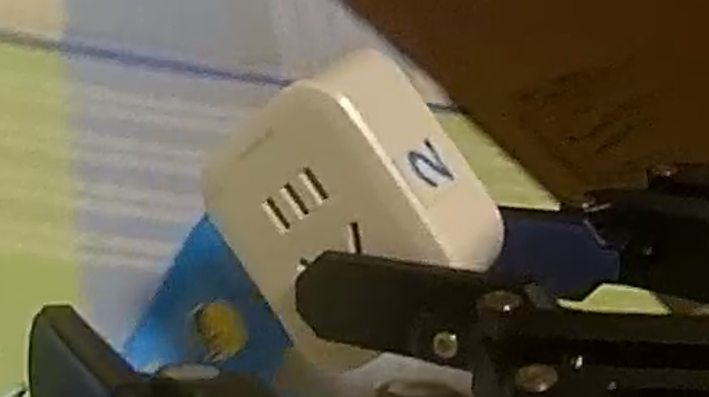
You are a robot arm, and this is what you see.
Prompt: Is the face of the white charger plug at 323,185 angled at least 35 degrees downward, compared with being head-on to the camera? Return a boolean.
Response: false

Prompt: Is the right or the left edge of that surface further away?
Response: left

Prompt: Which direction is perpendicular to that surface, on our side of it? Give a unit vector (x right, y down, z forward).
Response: [-0.41, 0.31, -0.86]

